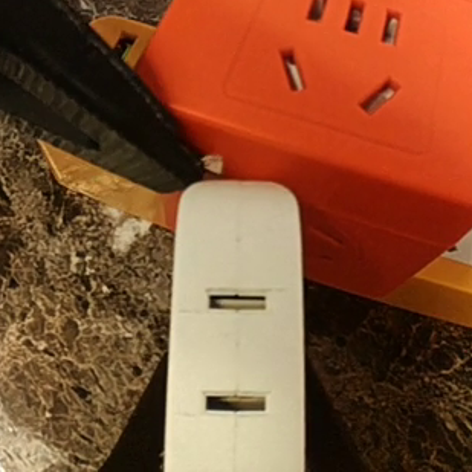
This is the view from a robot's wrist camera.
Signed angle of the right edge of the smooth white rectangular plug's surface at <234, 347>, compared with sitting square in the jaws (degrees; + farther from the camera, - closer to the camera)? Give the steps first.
Normal (right, down, forward): [-0.01, -0.30, -0.95]
Line between the fingertips: [1.00, -0.01, 0.00]
Result: -1
